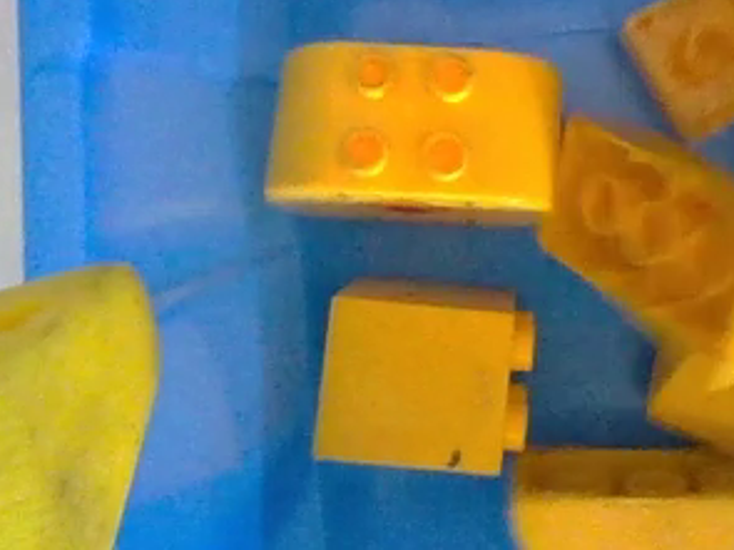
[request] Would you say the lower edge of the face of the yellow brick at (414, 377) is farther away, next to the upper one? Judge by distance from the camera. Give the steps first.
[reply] Normal (right, down, forward): (-0.17, 0.17, -0.97)
Result: Yes
